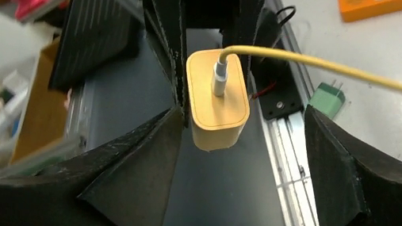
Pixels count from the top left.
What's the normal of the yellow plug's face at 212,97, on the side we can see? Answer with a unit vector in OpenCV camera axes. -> x=0.01, y=-0.34, z=-0.94
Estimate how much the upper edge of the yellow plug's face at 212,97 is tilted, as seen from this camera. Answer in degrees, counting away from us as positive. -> 23
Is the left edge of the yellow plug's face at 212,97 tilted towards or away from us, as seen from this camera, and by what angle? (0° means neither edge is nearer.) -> Towards us by 3°.
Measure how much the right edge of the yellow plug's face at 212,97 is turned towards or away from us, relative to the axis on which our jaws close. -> Away from us by 10°.
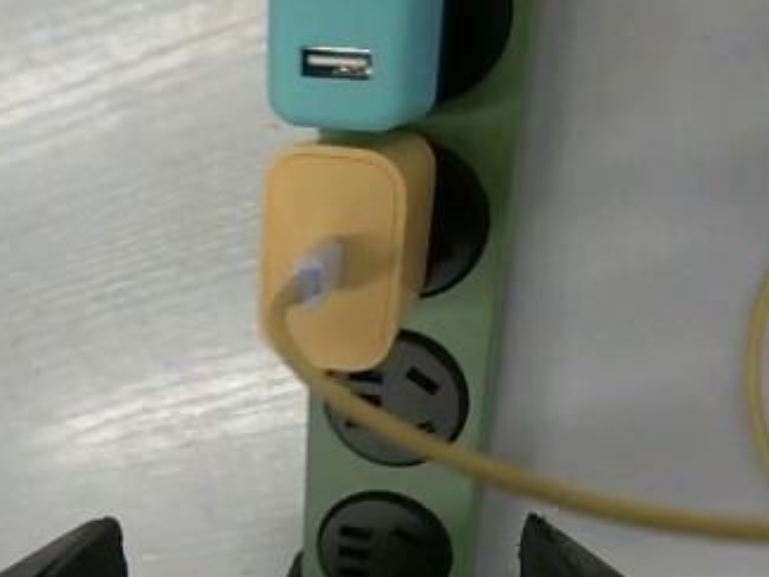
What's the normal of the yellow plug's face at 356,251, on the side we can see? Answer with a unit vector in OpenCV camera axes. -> x=-0.16, y=0.27, z=-0.95
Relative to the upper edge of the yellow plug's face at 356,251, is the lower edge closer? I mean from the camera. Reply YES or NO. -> NO
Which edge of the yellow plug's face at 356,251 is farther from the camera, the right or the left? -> The left edge.
